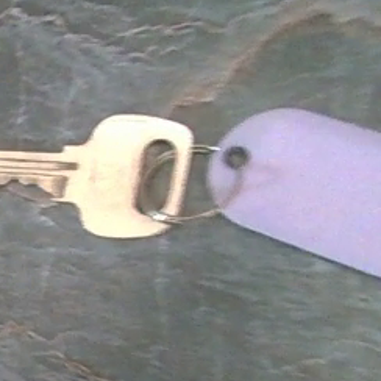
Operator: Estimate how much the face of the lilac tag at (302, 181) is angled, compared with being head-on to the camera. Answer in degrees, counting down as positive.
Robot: -7
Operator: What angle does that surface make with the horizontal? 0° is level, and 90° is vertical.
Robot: 2 degrees.
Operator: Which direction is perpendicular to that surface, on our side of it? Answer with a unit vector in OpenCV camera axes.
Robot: (0.00, -0.12, -0.99)
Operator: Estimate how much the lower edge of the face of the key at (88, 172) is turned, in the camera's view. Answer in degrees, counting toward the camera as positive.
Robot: 11
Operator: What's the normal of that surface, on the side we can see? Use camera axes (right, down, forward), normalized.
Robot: (-0.02, -0.16, -0.99)
